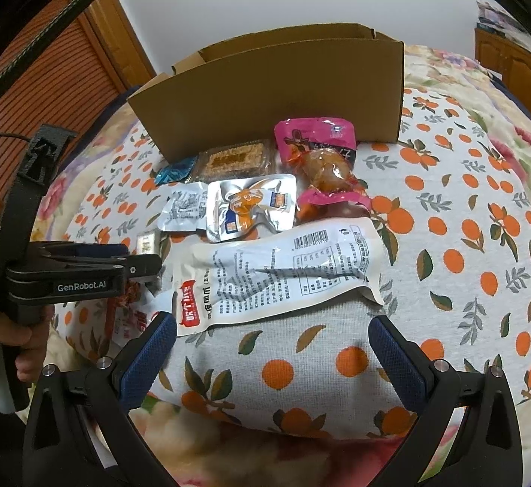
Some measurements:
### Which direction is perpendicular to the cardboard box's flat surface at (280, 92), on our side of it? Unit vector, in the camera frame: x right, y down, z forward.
[-0.13, 0.87, -0.47]

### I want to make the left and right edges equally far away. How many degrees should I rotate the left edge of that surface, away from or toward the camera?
turn it toward the camera by 6°

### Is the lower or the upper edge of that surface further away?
lower

